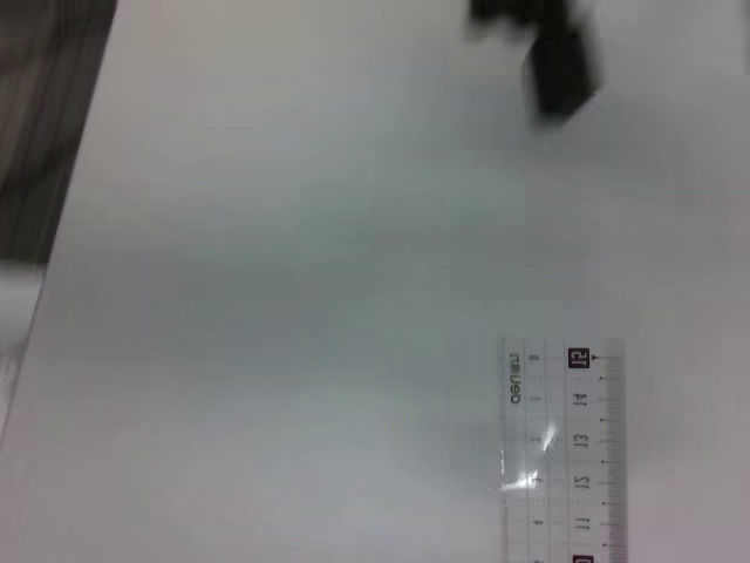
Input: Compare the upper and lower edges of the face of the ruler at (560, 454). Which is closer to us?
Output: The lower edge.
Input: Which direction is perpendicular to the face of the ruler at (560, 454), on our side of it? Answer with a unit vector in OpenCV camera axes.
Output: (0.03, -0.40, -0.91)
